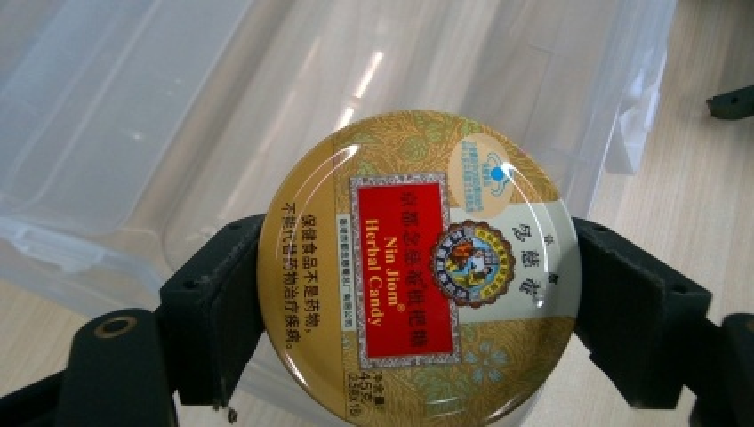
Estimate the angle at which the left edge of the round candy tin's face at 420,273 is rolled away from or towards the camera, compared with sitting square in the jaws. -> 0 degrees
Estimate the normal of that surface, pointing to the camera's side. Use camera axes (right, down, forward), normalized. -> x=0.00, y=-0.07, z=-1.00
